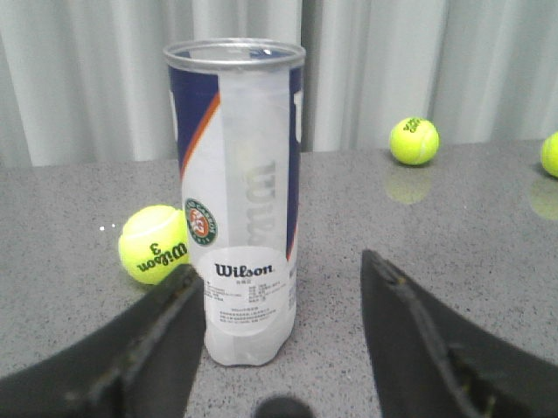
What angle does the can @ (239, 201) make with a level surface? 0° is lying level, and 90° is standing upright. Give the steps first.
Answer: Ends: upper (223, 38); lower (255, 365)
Axis, lower to upper (right, down, forward): [-0.04, -0.87, -0.49]
Up: [0.01, -0.87, -0.50]
Result: 87°
